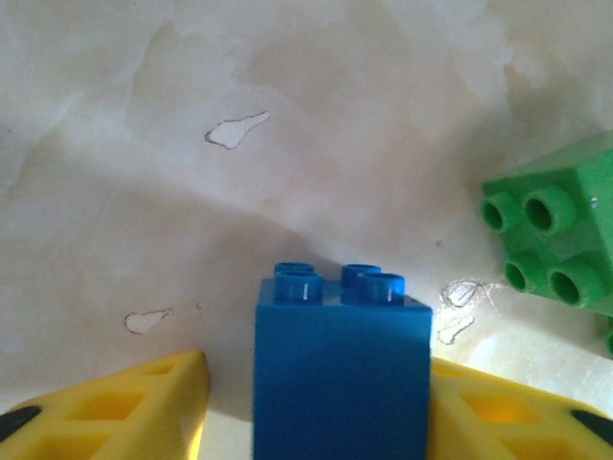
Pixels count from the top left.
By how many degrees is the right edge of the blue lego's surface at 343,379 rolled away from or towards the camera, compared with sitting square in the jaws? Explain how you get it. Normal (right, down, forward): (0.06, 0.05, -1.00)
Line between the fingertips: (1.00, 0.01, 0.01)
Result: 3 deg away from the camera
